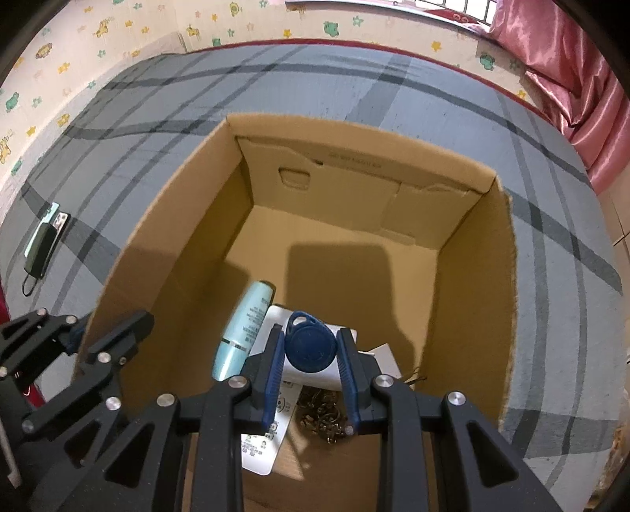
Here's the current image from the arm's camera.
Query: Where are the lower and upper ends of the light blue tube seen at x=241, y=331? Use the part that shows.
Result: x=219, y=381 and x=265, y=281
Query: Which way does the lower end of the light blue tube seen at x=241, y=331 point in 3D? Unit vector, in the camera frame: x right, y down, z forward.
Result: x=-0.34, y=0.81, z=-0.48
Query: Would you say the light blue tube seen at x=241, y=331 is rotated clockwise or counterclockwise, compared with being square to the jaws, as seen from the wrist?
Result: clockwise
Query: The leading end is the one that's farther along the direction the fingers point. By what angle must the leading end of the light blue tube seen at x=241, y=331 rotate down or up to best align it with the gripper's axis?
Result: turn it down by 49°
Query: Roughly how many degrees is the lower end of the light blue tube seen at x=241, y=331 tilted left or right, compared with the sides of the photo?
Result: left by 25°
